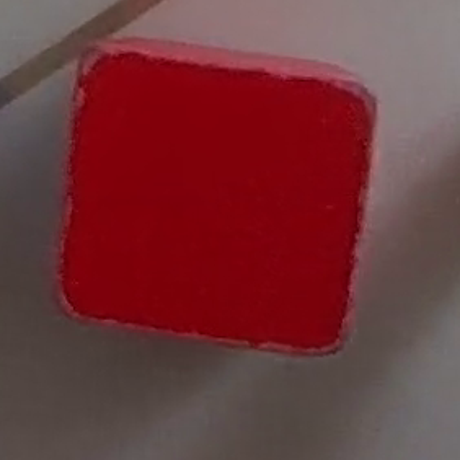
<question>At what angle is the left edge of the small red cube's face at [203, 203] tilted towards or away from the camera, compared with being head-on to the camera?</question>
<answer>Away by 3°</answer>
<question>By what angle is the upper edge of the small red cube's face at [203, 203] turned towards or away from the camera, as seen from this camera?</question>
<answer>Towards by 12°</answer>
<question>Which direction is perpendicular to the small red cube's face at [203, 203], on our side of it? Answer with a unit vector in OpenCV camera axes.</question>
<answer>(-0.03, 0.23, -0.97)</answer>
